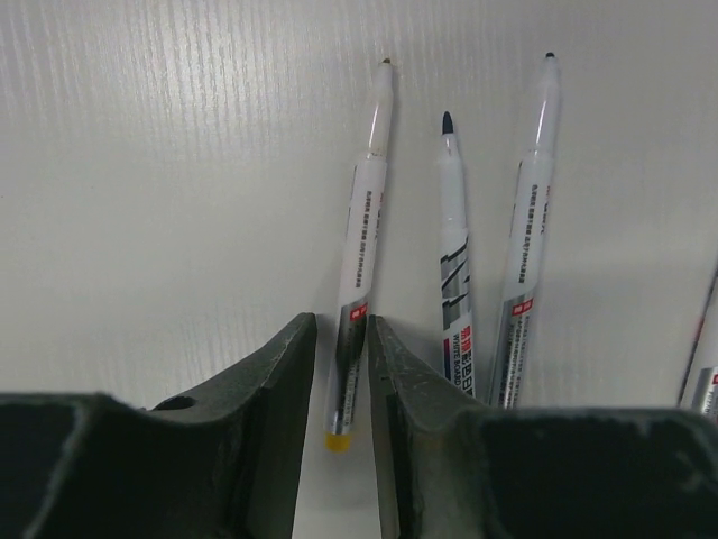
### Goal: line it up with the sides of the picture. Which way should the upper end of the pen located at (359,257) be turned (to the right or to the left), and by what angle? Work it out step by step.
Ends: upper (386,58); lower (333,451)
Result: Turn it 8° left.

